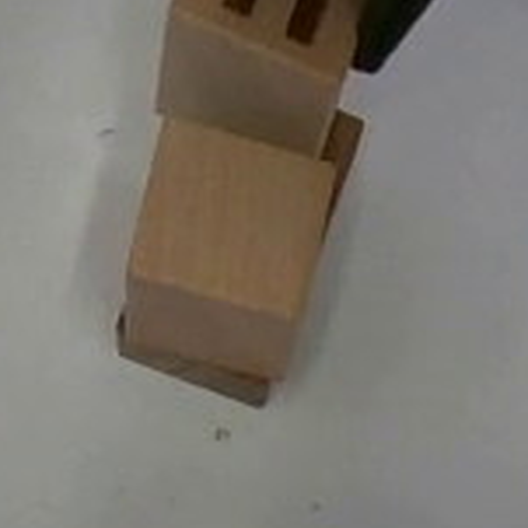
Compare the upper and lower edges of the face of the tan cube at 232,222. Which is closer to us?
The lower edge
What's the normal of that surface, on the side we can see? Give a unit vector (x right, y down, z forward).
[0.10, -0.41, -0.91]
